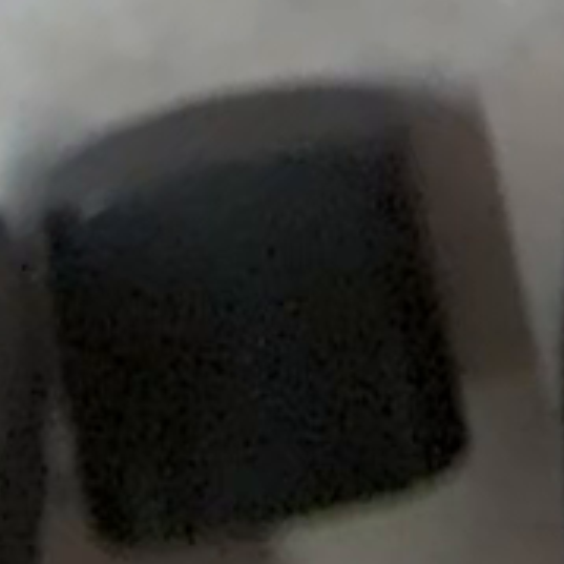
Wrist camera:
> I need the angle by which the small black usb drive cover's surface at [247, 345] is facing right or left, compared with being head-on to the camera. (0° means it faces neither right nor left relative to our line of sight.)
left by 3°
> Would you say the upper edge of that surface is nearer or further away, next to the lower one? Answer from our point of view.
nearer
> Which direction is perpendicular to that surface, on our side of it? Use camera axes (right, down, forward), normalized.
x=-0.03, y=0.38, z=-0.93
